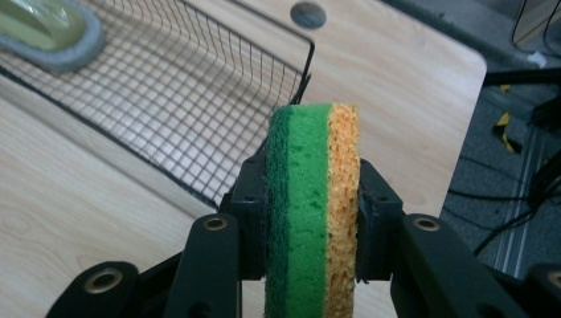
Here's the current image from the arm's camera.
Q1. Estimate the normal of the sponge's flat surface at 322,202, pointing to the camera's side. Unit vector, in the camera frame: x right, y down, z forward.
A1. x=0.06, y=-0.10, z=-0.99

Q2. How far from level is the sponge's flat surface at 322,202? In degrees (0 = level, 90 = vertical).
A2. 14°.

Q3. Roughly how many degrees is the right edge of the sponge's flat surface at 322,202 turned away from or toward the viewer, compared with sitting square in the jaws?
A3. Away by 3°.

